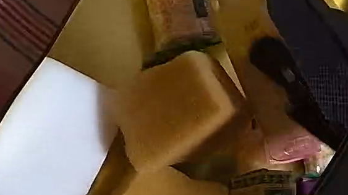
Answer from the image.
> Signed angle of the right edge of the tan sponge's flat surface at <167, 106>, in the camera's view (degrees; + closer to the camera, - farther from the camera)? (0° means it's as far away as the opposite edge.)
34
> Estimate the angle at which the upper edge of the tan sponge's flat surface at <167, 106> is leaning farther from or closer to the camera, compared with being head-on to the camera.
farther from the camera by 2°
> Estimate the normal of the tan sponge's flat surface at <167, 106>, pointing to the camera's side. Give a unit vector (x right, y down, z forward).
[-0.55, -0.04, -0.83]
